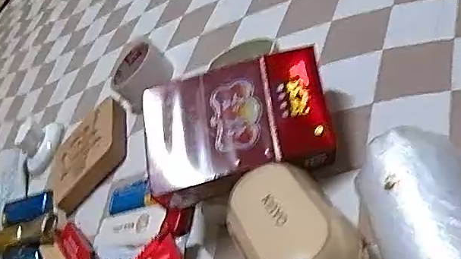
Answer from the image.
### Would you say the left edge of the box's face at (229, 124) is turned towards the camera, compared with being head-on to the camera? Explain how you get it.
Normal (right, down, forward): (-0.23, -0.41, -0.88)
Result: no

